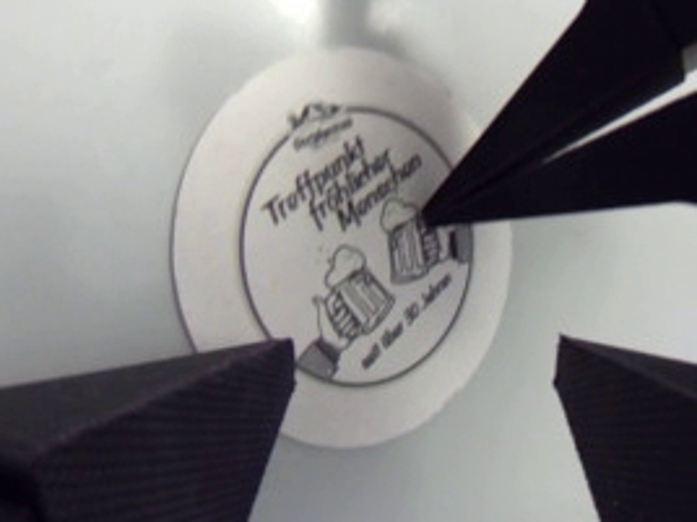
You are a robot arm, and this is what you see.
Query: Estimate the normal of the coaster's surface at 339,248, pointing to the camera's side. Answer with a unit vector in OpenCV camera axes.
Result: (0.52, 0.03, -0.86)
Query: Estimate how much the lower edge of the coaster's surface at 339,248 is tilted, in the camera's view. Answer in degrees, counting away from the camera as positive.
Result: 1
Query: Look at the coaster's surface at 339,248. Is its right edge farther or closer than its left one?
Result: Farther.
